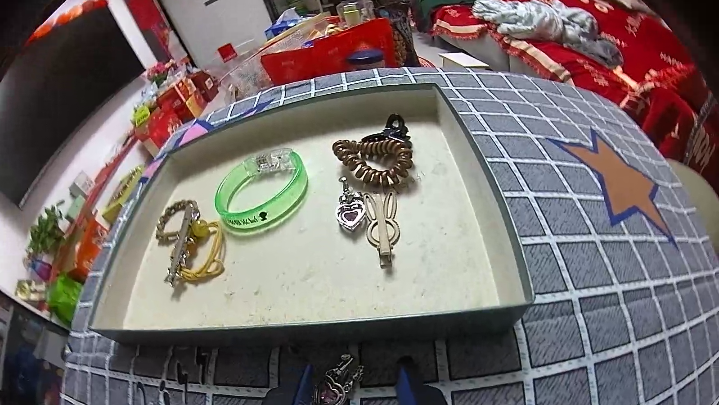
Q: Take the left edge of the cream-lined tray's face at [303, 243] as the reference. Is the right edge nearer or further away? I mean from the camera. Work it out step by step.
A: Normal (right, down, forward): x=-0.17, y=-0.68, z=-0.71
Result: nearer
